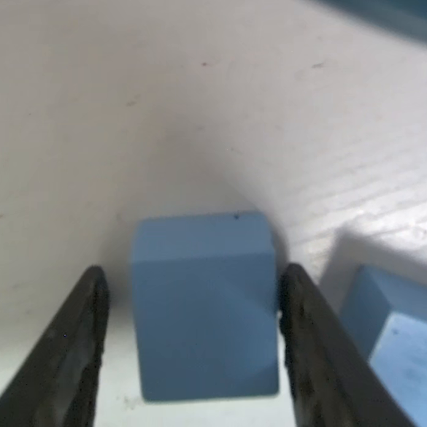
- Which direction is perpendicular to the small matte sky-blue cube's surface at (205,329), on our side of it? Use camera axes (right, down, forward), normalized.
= (0.04, 0.39, -0.92)
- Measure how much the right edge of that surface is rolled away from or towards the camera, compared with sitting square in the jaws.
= 0 degrees
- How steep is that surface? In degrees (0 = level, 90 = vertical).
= 5 degrees
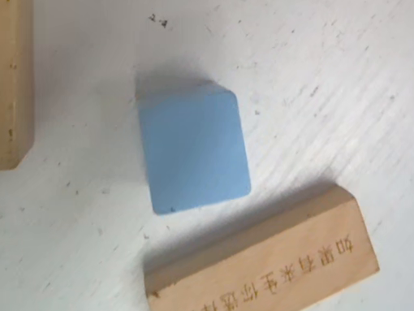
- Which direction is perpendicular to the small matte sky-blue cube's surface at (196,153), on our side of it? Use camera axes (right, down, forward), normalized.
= (0.14, 0.21, -0.97)
